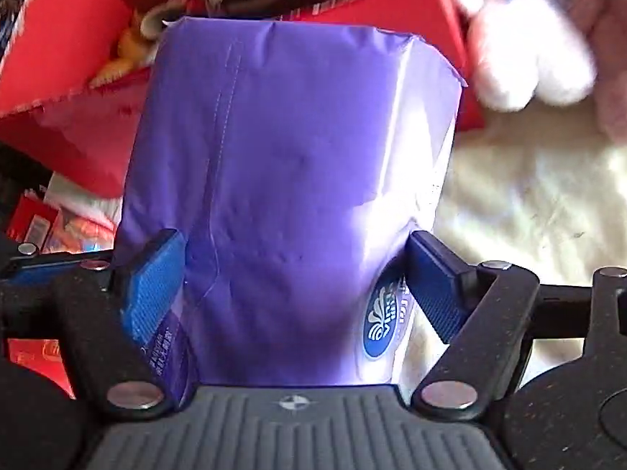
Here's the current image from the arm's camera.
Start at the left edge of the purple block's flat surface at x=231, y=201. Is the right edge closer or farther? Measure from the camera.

Closer.

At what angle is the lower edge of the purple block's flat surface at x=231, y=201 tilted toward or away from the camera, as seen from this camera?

Away by 2 deg.

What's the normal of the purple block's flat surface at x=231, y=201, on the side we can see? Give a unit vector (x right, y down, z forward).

x=-0.28, y=0.10, z=-0.96

